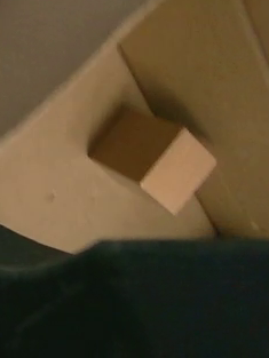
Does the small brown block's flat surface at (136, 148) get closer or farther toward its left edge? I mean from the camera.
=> Farther.
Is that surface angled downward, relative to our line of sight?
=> No.
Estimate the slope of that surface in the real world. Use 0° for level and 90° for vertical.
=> 86 deg.
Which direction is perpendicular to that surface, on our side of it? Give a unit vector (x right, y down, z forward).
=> [-0.46, -0.46, -0.76]
